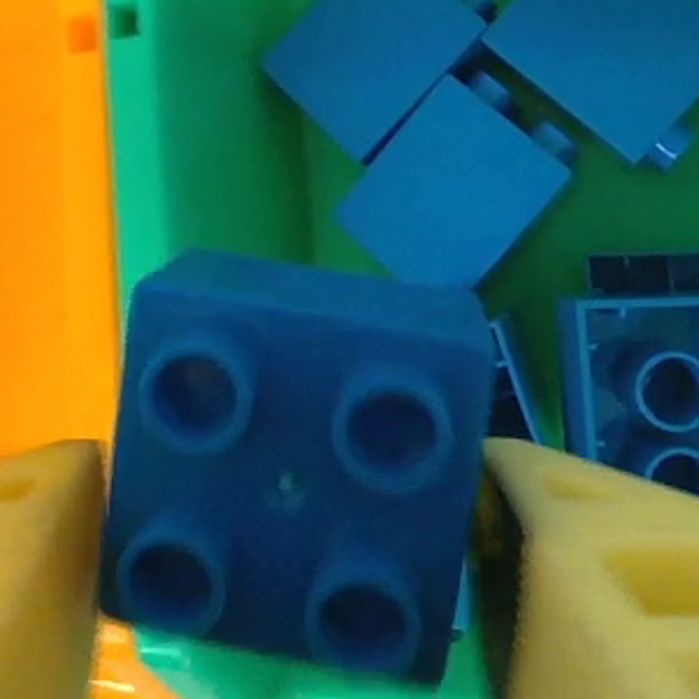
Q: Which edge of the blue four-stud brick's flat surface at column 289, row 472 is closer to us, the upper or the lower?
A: the upper edge
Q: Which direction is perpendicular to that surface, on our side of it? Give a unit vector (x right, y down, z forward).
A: [-0.06, 0.26, -0.96]
